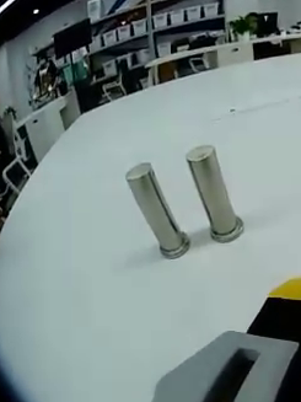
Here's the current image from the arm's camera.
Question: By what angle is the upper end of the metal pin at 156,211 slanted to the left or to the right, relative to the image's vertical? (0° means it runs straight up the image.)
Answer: 26° to the left

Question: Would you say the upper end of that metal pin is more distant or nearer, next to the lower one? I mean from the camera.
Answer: nearer

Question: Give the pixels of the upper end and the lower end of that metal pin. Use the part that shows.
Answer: 135,165 and 180,255

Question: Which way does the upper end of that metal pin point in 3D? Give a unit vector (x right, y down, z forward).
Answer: (-0.40, -0.79, -0.46)

